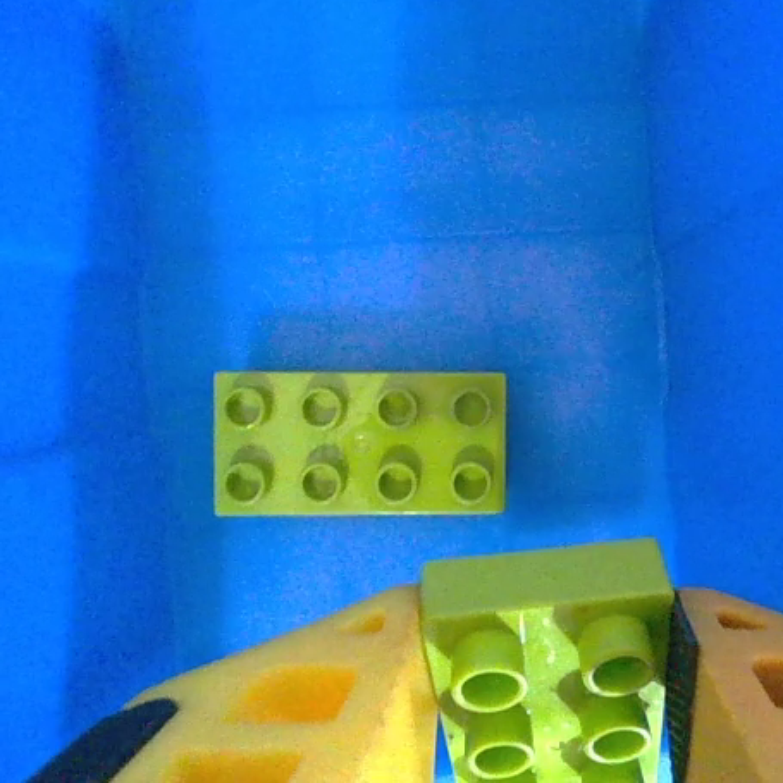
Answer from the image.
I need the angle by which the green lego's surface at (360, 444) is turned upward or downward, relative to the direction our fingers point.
upward by 30 degrees

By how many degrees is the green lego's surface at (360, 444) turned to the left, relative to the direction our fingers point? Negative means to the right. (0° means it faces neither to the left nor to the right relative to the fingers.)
-6

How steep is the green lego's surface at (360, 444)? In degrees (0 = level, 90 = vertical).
4 degrees

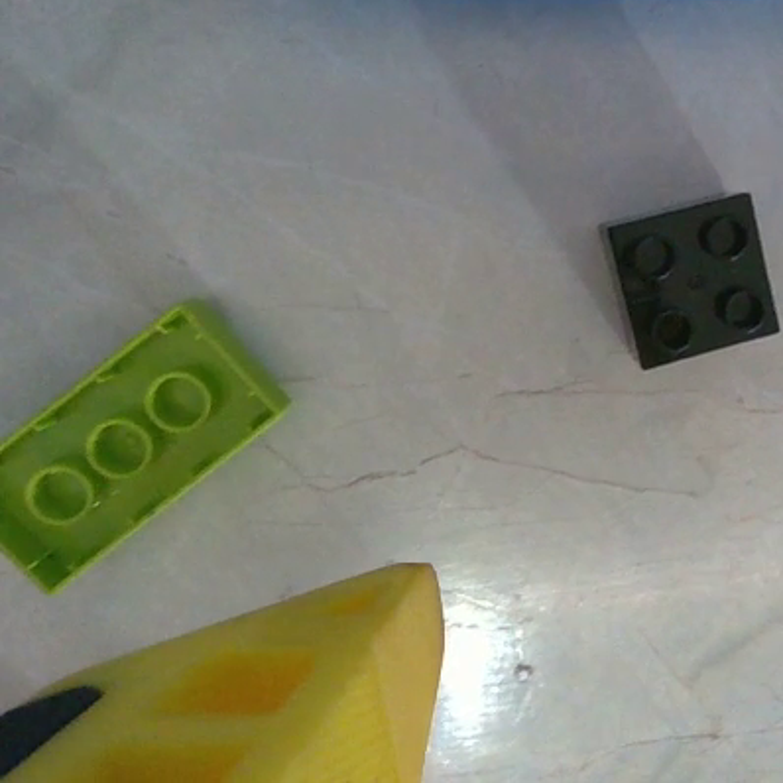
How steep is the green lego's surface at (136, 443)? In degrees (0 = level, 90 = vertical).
2 degrees

